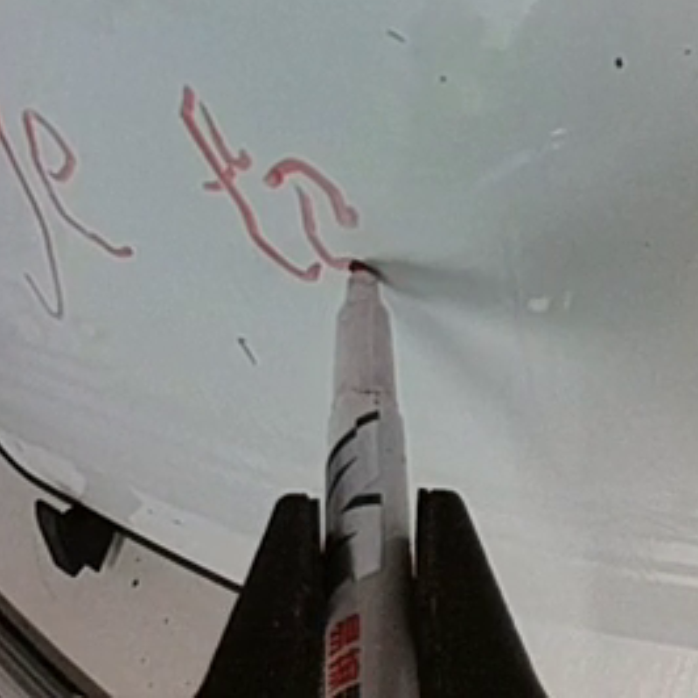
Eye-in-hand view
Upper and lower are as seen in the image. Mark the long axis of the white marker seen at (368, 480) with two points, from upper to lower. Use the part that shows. (368, 263) and (369, 697)
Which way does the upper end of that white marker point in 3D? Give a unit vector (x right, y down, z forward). [0.02, -0.54, 0.84]
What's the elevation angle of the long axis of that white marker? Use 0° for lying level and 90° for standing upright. 35 degrees.
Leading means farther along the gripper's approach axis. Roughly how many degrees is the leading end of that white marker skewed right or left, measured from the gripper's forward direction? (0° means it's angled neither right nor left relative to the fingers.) 0 degrees.
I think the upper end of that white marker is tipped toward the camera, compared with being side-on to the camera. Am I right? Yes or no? No.
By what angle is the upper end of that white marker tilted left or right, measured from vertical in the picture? 0 degrees.
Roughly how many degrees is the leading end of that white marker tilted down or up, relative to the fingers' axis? Down by 11 degrees.
